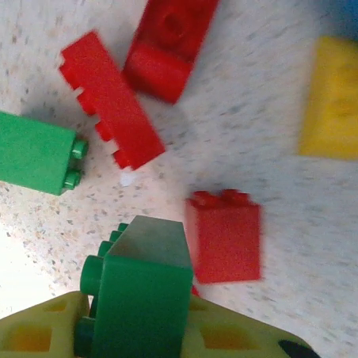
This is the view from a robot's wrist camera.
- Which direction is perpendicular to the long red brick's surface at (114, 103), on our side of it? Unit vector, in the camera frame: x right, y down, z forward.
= [0.16, 0.09, -0.98]
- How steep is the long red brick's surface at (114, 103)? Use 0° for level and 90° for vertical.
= 1 degree
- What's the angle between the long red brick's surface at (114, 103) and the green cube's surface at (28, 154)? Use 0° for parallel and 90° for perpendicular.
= 1 degree
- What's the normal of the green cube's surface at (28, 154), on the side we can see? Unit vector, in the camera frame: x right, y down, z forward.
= [0.17, 0.09, -0.98]
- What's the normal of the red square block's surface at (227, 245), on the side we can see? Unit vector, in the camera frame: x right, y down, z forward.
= [0.15, 0.10, -0.98]
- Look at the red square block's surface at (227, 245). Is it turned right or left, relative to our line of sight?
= Right
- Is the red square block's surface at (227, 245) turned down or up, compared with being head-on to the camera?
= Down
